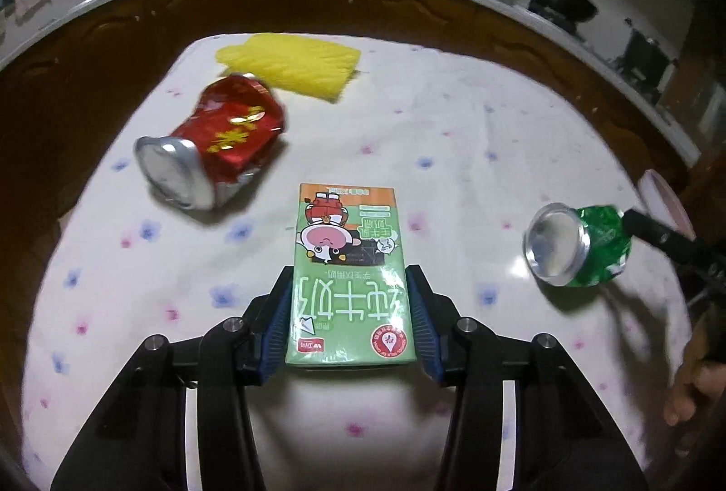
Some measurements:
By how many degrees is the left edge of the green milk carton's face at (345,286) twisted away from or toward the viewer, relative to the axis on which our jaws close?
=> toward by 5°
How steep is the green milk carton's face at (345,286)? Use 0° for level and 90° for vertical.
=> 2°
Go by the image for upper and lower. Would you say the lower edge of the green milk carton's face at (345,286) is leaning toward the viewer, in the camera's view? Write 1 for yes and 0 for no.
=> 1
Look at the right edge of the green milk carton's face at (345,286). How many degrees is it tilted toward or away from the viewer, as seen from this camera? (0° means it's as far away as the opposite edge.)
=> away by 5°
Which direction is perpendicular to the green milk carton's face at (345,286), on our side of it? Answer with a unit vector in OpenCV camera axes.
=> (0.14, -0.50, -0.86)
